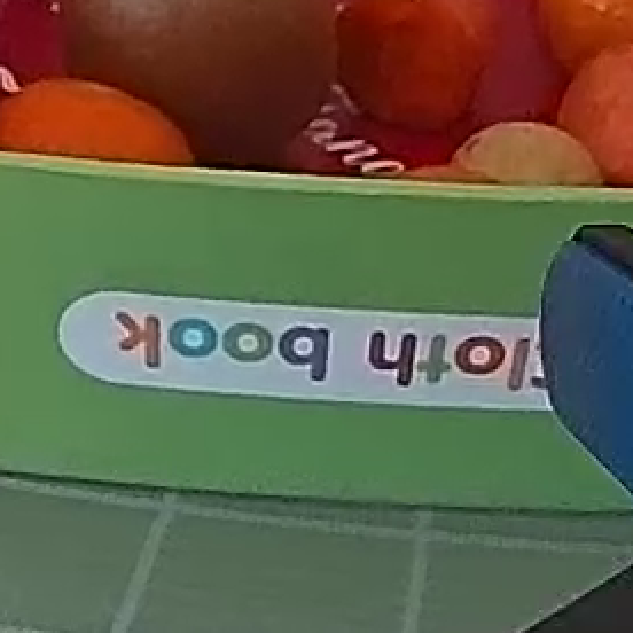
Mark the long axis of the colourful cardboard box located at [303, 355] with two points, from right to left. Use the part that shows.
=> [550, 369] and [57, 333]
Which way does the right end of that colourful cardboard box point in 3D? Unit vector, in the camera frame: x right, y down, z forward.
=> x=1.00, y=0.08, z=0.01
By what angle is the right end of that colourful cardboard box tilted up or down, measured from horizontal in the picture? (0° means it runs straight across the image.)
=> 4° down
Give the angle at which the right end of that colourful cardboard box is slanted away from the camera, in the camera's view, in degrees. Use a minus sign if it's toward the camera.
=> 0
